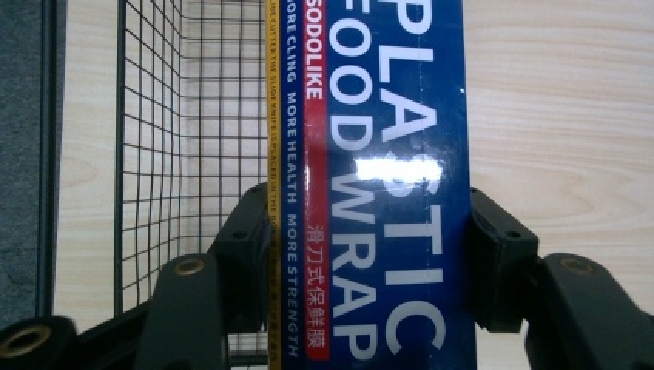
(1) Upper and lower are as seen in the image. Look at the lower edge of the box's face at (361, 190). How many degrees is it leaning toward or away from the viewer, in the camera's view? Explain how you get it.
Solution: Normal (right, down, forward): x=0.12, y=-0.09, z=-0.99
Result: 4° toward the viewer
